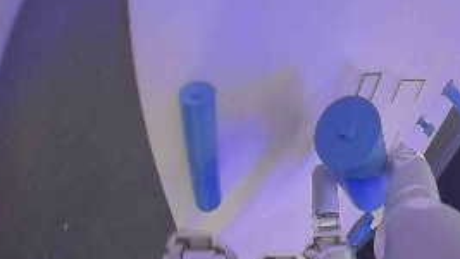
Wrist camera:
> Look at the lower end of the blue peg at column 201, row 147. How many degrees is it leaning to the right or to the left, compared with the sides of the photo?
6° right.
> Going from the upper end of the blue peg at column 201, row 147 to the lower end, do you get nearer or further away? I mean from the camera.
Further away.
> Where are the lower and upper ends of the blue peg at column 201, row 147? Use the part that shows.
column 210, row 211 and column 197, row 81
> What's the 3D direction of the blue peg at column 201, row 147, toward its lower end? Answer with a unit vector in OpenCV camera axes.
(0.02, 0.81, 0.58)
